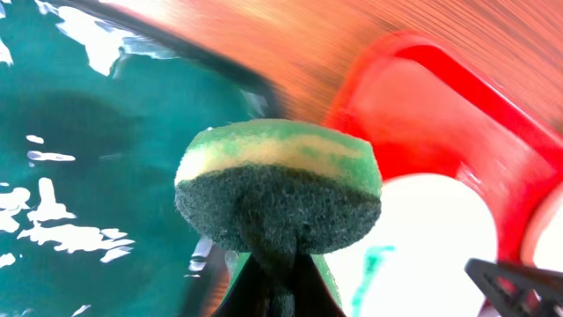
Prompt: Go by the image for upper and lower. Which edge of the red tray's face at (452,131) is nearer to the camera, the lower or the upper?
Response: upper

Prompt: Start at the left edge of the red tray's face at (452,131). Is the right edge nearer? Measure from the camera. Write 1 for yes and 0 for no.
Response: 0

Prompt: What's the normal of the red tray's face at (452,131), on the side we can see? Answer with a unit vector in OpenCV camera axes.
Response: x=0.22, y=0.27, z=-0.94

